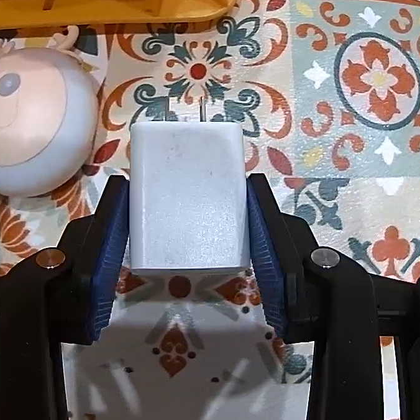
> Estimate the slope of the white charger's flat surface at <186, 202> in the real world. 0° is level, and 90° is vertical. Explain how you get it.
Normal (right, down, forward): x=0.08, y=-0.02, z=-1.00
Up: x=-0.03, y=-0.13, z=-0.99
Result: 9 degrees
